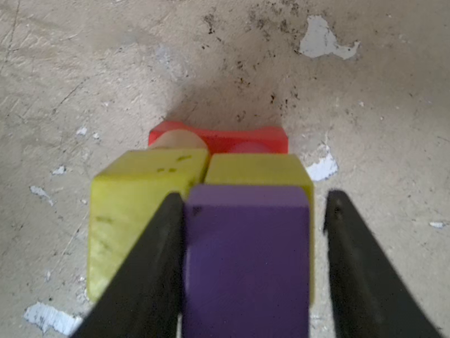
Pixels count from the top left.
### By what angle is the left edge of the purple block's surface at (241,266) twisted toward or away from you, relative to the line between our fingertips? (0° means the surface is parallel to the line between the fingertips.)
3 degrees toward

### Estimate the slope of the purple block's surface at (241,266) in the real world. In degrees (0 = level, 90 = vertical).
4 degrees

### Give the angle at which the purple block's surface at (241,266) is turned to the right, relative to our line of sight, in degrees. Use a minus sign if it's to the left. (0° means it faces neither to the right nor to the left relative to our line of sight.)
2

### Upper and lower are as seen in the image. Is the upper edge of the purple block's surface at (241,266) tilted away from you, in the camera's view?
no

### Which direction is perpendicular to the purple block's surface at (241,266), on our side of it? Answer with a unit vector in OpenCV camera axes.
[0.00, 0.19, -0.98]

